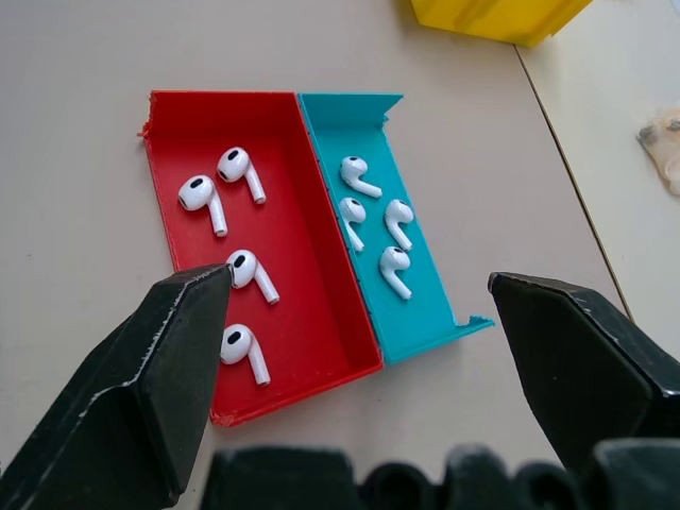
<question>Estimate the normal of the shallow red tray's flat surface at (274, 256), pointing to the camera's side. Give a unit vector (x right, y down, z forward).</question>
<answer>(0.41, -0.33, -0.85)</answer>
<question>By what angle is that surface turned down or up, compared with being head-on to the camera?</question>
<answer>Up by 20 deg.</answer>
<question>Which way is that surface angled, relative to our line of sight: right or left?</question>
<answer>Right.</answer>
